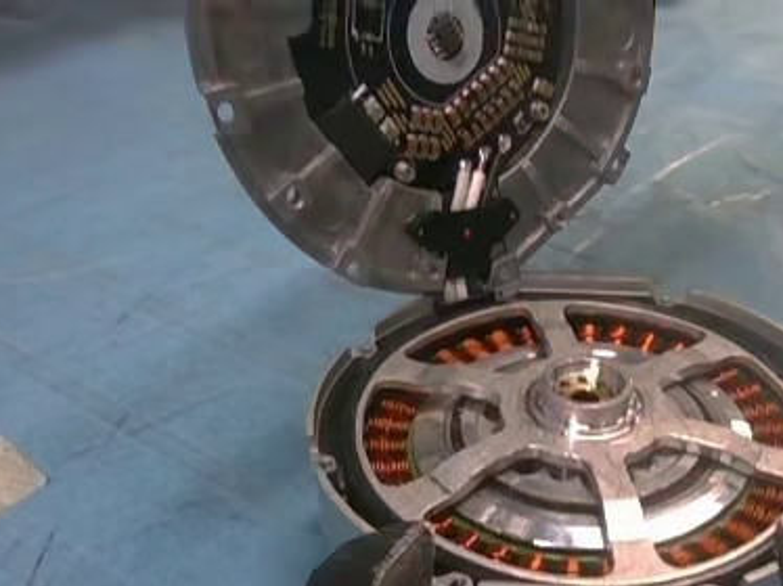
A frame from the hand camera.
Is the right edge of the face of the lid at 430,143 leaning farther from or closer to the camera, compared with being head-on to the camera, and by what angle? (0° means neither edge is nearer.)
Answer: farther by 22 degrees
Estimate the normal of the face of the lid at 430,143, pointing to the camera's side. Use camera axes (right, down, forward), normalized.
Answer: x=0.34, y=0.10, z=-0.94
